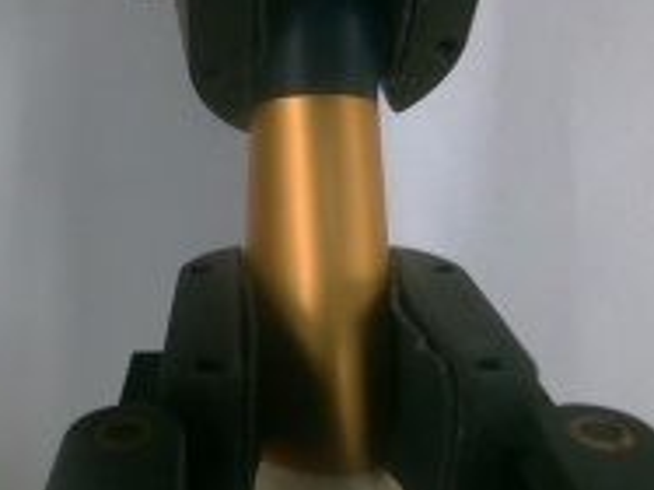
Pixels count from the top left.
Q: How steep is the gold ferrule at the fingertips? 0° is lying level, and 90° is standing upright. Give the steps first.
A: Ends: lower (325, 470); upper (311, 97)
Axis, upper to lower (right, down, forward): (0.04, 0.99, -0.11)
Up: (0.02, -0.08, -1.00)
Result: 1 deg
